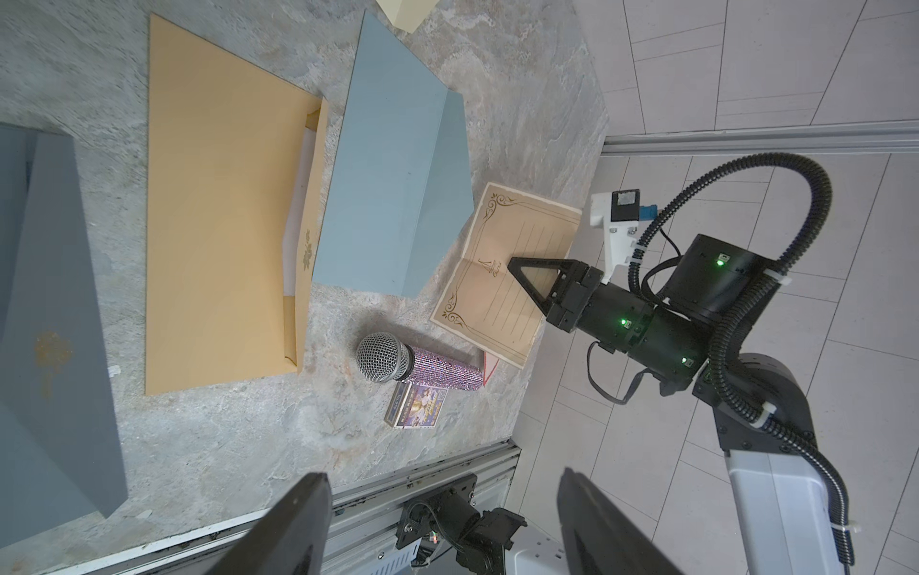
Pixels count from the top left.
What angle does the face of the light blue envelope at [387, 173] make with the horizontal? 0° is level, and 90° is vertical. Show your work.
Normal (right, down, forward): (0.75, 0.25, -0.62)
Up: (0.76, 0.24, -0.60)
Result: 1°
